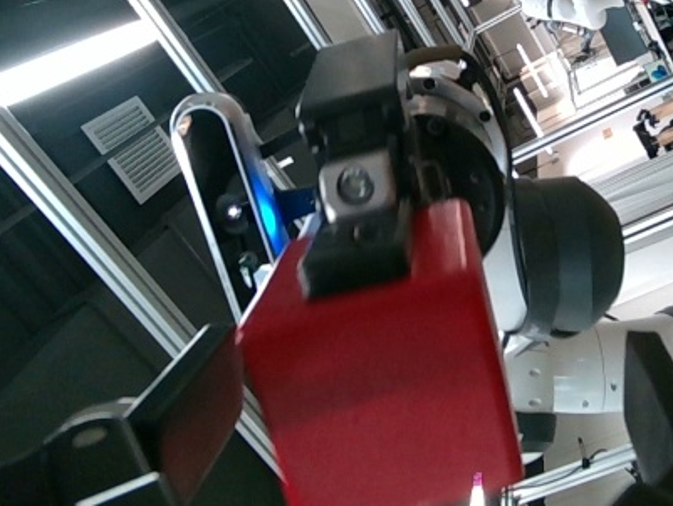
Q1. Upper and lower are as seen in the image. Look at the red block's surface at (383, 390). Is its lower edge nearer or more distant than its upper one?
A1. more distant

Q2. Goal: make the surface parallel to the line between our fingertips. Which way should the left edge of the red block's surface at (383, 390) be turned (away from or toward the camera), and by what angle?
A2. turn it away from the camera by 4 deg

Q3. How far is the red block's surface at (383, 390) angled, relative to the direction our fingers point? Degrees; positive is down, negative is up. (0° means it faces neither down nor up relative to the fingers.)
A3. 2

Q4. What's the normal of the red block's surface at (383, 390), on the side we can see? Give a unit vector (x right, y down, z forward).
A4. (-0.14, 0.36, -0.92)

